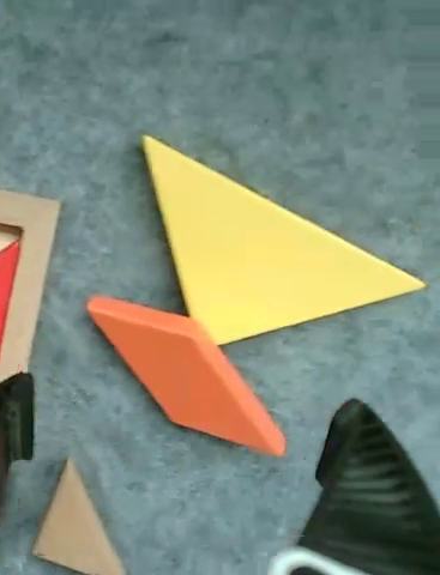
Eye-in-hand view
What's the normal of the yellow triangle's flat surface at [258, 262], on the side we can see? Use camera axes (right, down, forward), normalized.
x=0.20, y=0.15, z=-0.97
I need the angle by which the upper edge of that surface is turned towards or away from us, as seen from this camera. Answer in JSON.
{"direction": "towards", "degrees": 7}
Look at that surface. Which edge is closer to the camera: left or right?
left
